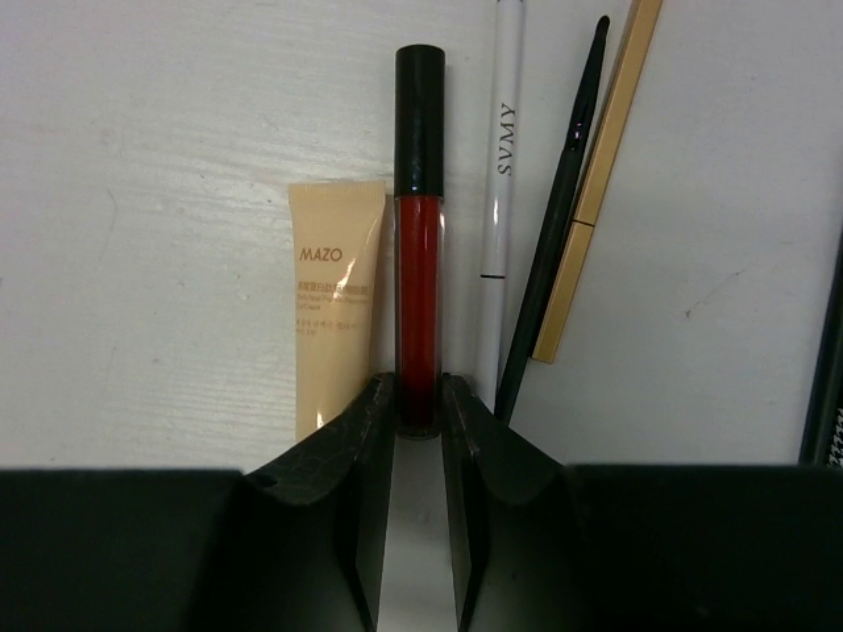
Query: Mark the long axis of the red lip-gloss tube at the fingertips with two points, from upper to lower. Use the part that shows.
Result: <418, 45> and <418, 437>
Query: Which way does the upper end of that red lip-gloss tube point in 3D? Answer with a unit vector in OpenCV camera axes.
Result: [0.00, -1.00, -0.10]
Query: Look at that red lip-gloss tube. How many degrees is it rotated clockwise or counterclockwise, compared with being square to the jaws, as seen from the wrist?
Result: 1 degree CW
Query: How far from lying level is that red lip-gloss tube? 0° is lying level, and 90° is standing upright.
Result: 0 degrees
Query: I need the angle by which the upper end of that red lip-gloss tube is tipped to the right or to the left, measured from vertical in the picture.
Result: 0 degrees
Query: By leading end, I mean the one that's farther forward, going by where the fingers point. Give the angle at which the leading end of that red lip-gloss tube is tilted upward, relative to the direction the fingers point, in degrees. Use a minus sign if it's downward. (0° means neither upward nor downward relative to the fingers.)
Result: 47
